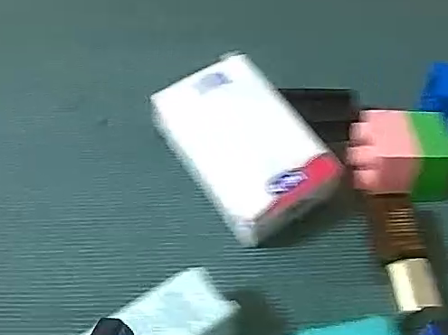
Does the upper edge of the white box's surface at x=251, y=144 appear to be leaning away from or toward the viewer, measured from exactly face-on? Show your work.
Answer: Normal (right, down, forward): [0.01, -0.45, -0.89]
Result: away
